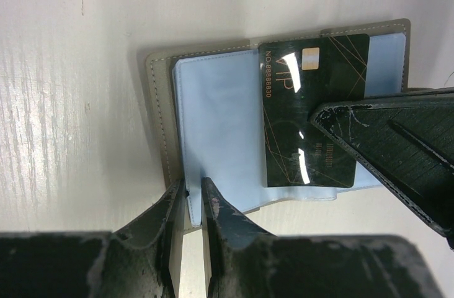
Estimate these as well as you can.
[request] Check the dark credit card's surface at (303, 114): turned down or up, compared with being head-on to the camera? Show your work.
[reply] Normal (right, down, forward): [-0.04, 0.30, -0.95]
Result: down
